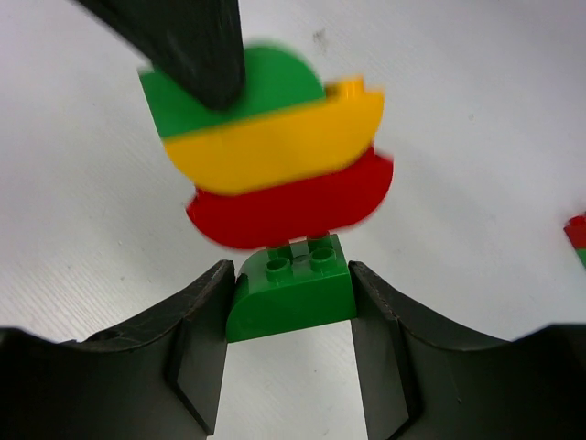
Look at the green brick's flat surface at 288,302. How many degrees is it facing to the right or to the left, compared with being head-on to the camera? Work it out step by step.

Normal (right, down, forward): x=0.06, y=0.39, z=-0.92
Result: Right by 4°.

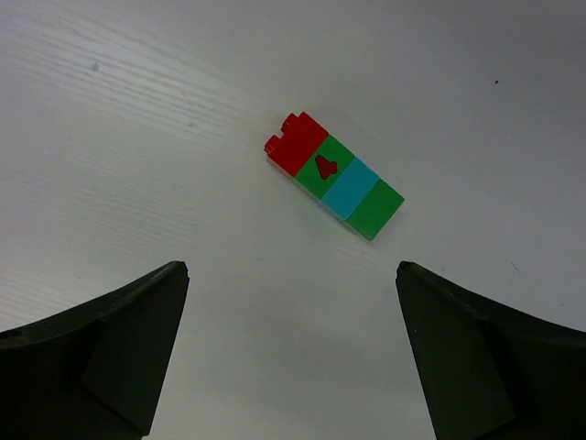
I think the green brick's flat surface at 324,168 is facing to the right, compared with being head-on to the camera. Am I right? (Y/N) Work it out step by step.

Normal (right, down, forward): x=0.08, y=0.09, z=-0.99
Result: Y

